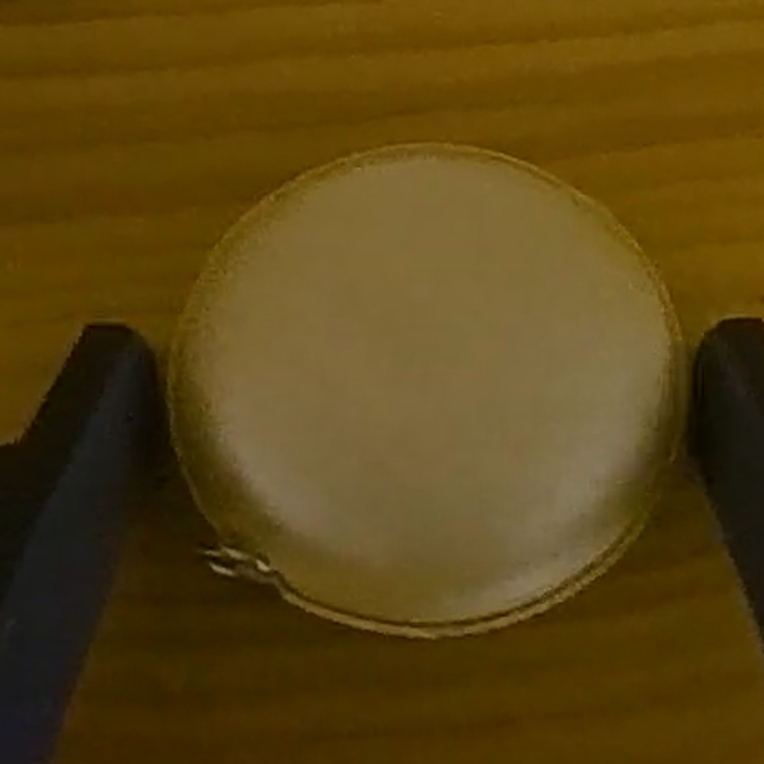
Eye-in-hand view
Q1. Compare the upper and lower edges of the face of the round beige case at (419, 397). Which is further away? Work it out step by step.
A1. Normal (right, down, forward): x=-0.05, y=-0.28, z=-0.96
Result: Upper

